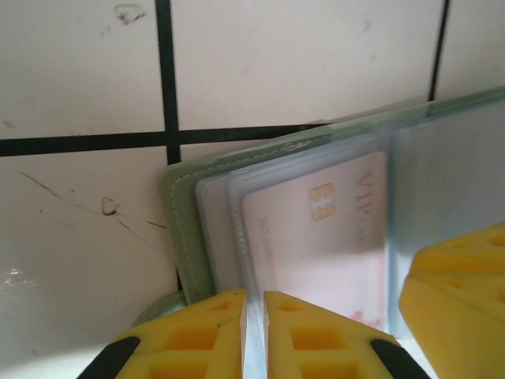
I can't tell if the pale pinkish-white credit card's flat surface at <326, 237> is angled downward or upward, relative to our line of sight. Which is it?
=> down
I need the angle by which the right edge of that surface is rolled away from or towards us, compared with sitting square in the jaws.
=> away by 23 degrees
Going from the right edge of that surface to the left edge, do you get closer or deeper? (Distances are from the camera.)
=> closer
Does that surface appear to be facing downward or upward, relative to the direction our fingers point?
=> up
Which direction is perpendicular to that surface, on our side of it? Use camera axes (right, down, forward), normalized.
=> (0.40, 0.23, -0.89)
